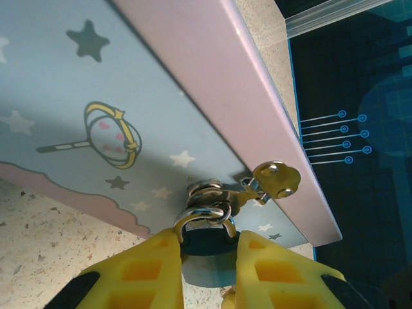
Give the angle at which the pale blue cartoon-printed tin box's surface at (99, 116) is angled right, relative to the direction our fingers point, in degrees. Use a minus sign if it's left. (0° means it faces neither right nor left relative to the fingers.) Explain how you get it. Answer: Normal (right, down, forward): x=0.05, y=0.72, z=-0.69
Fingers: x=0.02, y=-0.46, z=0.89
Result: 4
